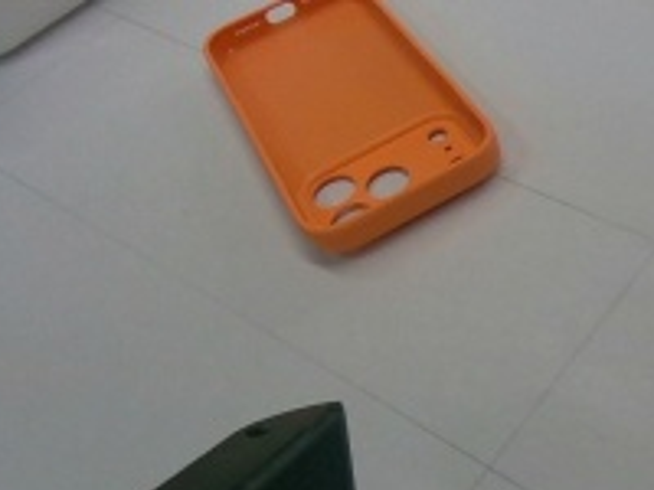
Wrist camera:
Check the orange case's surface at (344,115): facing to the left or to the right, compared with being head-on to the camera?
to the left
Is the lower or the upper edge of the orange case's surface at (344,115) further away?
the upper edge
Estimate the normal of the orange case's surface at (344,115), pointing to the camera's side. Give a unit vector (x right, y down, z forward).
x=-0.42, y=-0.63, z=-0.65
